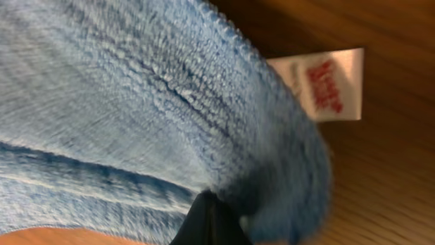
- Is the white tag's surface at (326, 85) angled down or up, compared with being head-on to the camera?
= down
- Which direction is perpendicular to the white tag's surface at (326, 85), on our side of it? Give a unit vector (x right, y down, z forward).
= (-0.20, 0.33, -0.92)
